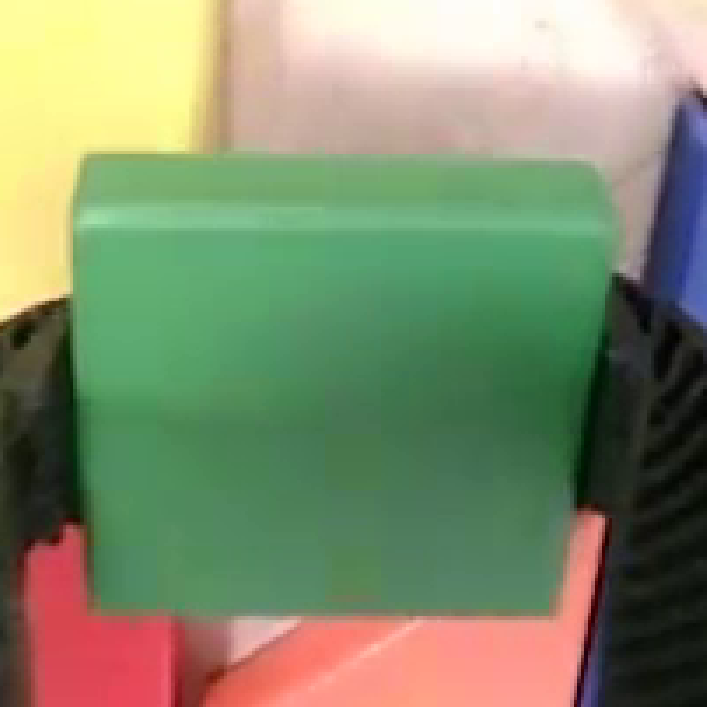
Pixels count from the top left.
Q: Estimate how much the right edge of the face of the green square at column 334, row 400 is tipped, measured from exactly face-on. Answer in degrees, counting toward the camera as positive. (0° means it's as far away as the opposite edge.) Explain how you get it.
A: Normal (right, down, forward): [0.01, 0.56, -0.83]
Result: 0
